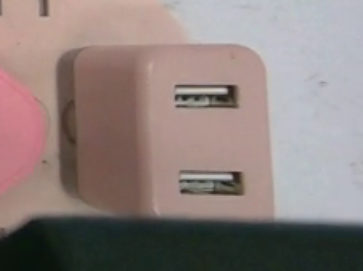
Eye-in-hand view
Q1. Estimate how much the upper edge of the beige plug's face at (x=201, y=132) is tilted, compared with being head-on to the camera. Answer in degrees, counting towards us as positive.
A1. 3

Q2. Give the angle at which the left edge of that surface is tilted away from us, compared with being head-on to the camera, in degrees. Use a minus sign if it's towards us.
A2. -28

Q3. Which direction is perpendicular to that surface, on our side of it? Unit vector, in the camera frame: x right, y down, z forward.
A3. x=0.46, y=0.05, z=-0.89

